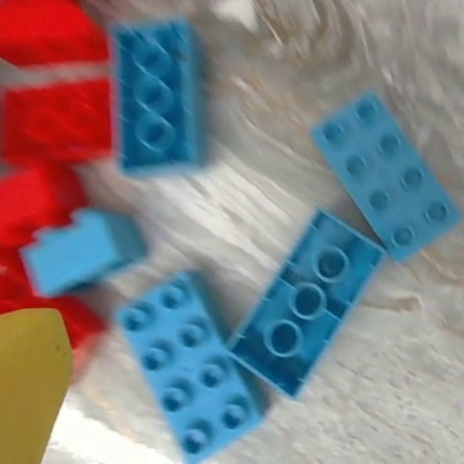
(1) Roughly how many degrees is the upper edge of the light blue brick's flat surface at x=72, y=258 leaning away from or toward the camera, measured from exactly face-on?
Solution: 1 deg away
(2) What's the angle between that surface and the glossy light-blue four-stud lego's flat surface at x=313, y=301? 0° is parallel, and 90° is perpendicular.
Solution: 3 deg
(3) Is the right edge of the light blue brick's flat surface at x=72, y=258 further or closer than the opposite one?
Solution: Closer
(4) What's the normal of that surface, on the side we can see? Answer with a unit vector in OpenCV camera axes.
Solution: [-0.23, -0.04, -0.97]
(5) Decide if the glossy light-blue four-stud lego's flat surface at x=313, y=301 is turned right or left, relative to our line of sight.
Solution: Left
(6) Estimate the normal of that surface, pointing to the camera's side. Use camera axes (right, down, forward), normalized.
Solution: [-0.28, -0.06, -0.96]
